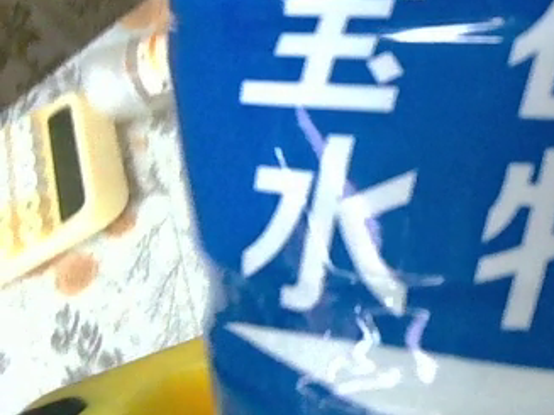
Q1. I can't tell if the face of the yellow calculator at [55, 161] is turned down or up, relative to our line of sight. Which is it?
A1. up

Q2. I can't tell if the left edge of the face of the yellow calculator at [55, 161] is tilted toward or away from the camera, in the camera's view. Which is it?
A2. away

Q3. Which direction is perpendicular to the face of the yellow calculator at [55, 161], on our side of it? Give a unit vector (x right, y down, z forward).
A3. x=-0.41, y=-0.42, z=-0.81

